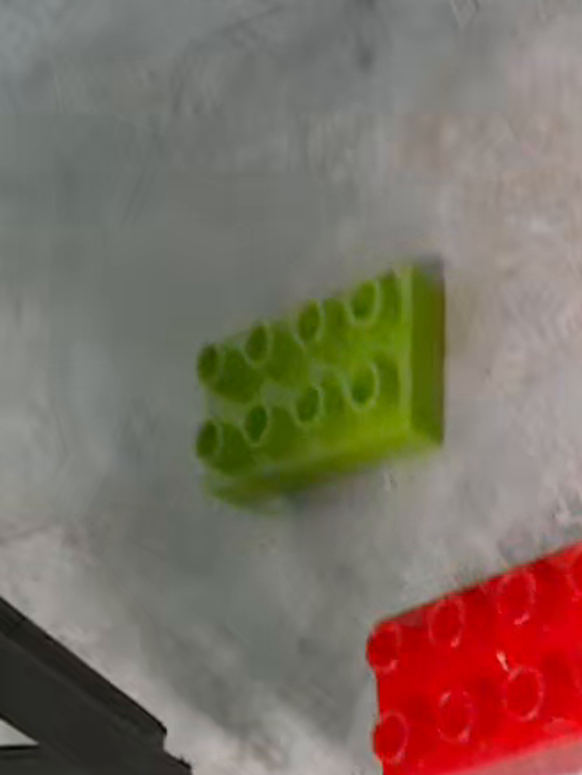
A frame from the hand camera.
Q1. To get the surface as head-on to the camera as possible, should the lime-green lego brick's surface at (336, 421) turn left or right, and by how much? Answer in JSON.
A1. {"turn": "right", "degrees": 47}

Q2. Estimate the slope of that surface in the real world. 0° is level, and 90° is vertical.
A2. 3 degrees

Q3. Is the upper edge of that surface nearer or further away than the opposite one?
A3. further away

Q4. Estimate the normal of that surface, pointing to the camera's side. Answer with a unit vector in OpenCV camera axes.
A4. x=-0.73, y=-0.26, z=-0.63

